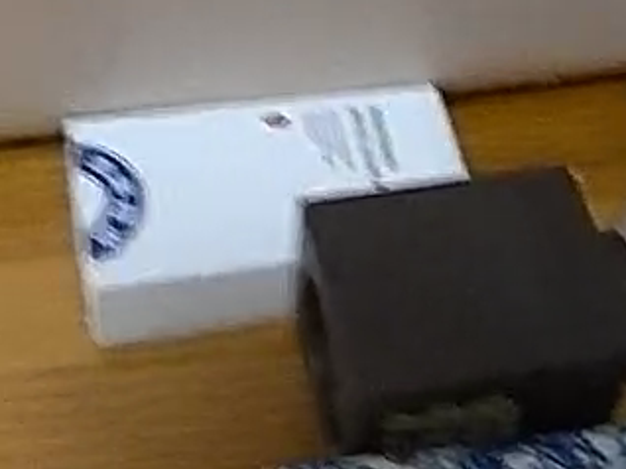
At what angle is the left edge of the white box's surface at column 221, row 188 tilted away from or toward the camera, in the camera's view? 1° toward.
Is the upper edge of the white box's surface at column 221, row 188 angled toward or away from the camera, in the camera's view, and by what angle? 35° away.
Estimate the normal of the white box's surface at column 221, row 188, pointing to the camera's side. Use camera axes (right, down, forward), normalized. (0.07, -0.55, -0.83)
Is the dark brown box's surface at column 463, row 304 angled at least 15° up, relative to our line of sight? Yes.
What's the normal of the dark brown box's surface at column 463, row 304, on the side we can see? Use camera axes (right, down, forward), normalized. (0.05, -0.57, -0.82)
